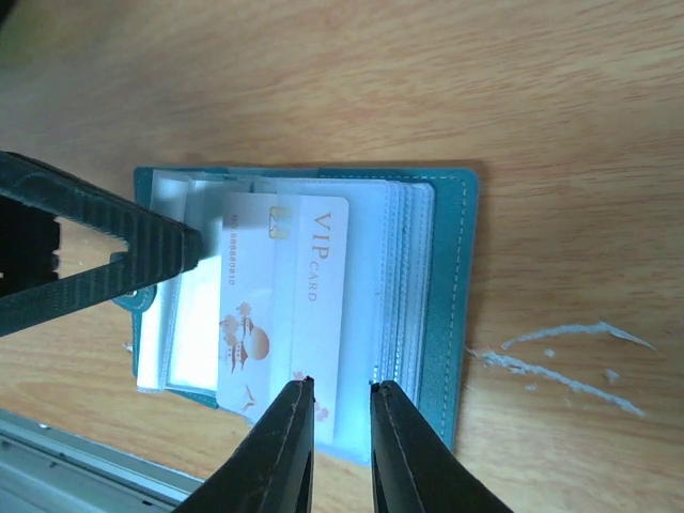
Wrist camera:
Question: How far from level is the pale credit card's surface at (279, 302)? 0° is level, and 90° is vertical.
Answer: 1 degree

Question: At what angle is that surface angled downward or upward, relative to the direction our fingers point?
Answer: up by 24 degrees

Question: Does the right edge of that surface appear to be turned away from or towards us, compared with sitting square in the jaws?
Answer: towards

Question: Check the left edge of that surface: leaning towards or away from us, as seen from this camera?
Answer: away

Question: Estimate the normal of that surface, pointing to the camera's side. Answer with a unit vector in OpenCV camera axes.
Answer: [-0.47, 0.04, -0.88]

